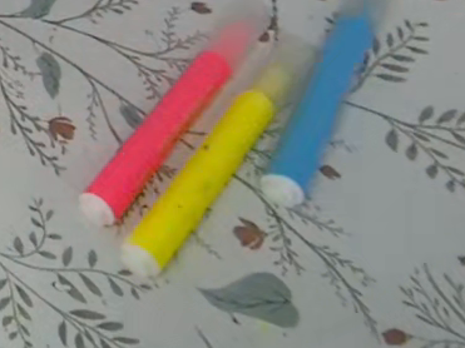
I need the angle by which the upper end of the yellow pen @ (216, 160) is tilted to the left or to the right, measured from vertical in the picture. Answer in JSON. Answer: {"direction": "right", "degrees": 37}
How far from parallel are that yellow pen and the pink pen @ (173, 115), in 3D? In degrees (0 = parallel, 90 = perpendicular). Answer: 3 degrees
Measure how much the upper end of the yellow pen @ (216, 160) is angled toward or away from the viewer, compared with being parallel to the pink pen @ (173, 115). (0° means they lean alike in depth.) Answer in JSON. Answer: {"direction": "toward", "degrees": 3}
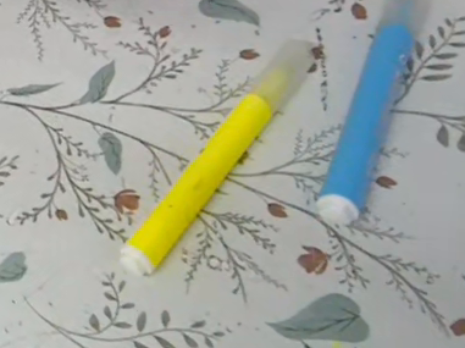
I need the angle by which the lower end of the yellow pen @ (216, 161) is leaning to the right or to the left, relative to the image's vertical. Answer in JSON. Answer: {"direction": "left", "degrees": 38}
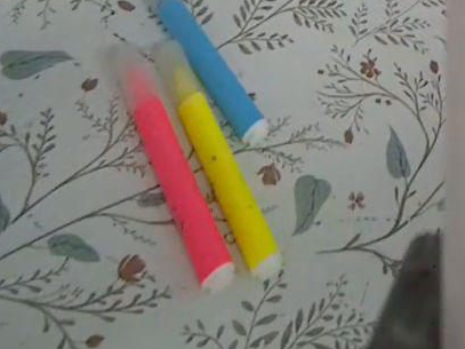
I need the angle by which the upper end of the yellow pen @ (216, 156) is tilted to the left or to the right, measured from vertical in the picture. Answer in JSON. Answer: {"direction": "left", "degrees": 24}
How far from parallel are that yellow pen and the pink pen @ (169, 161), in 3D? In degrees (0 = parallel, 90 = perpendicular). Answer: 1 degree
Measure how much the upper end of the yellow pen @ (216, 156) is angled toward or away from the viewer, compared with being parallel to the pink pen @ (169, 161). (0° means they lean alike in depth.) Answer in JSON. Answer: {"direction": "none", "degrees": 0}
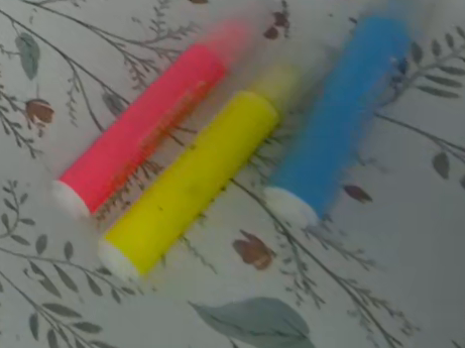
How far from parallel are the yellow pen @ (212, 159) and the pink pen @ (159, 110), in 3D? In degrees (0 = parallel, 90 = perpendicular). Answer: 1 degree
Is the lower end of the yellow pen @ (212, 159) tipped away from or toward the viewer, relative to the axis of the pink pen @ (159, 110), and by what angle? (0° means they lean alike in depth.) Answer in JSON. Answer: {"direction": "away", "degrees": 1}
